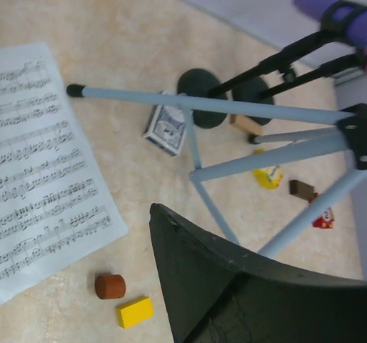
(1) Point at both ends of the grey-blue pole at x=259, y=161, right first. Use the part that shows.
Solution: x=344, y=140 and x=191, y=177
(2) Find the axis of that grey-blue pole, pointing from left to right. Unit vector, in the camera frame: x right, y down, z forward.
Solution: [0.69, -0.20, -0.69]
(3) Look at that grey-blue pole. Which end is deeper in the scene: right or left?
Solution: left
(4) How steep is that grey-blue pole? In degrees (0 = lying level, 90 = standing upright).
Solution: 90°
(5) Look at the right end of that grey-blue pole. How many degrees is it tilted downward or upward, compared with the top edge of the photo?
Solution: up by 13°
